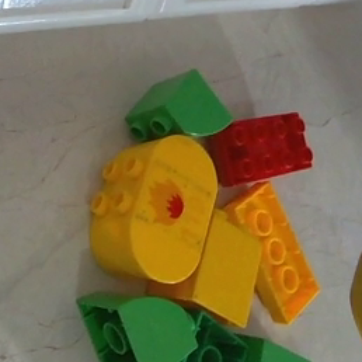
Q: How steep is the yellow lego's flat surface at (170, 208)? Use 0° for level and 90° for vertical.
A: 1°
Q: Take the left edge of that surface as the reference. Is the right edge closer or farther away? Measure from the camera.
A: farther away
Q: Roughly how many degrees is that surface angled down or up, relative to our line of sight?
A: 6° up
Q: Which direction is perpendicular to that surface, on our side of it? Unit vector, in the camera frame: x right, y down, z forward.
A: [0.64, -0.12, -0.76]
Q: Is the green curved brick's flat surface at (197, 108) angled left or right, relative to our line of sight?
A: right
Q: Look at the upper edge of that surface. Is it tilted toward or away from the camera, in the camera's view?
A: away from the camera
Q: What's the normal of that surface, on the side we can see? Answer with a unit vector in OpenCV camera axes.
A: [0.63, -0.12, -0.76]
